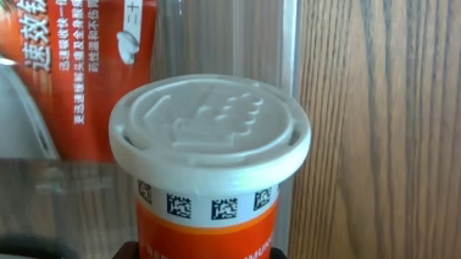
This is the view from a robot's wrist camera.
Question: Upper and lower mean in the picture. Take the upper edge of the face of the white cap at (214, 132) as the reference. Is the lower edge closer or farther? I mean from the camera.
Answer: closer

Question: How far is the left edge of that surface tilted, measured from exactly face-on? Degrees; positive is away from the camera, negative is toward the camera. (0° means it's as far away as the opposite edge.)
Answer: -3

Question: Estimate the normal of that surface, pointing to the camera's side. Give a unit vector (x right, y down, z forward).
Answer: [0.05, -0.82, -0.57]

